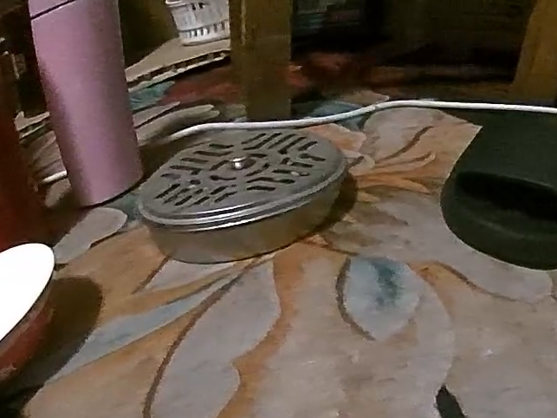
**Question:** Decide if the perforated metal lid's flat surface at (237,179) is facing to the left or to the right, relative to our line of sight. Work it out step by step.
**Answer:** Normal (right, down, forward): (-0.11, -0.86, -0.50)
Result: To the left.

